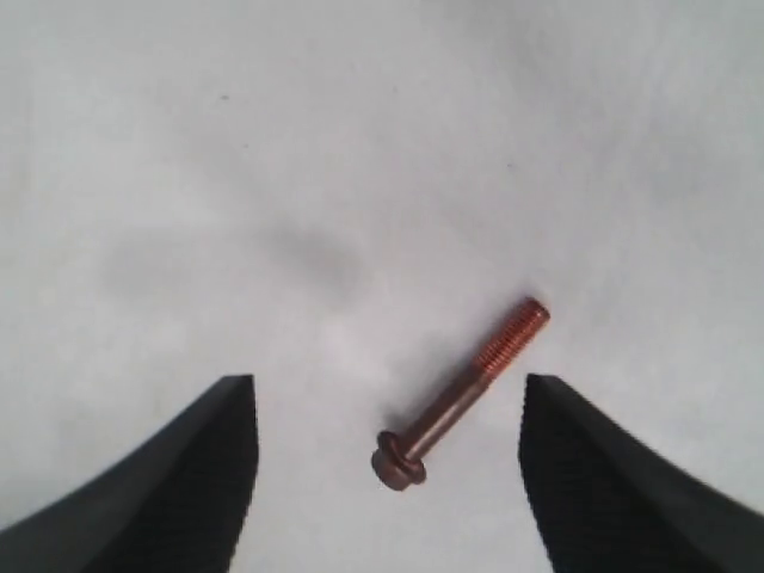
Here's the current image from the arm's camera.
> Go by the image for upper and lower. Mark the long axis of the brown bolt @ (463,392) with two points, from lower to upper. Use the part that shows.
(382,481) and (541,305)
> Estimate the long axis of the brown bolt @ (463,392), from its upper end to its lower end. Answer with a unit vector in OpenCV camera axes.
(-0.62, 0.75, 0.24)
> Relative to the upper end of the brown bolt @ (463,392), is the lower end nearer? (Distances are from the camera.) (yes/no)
No.
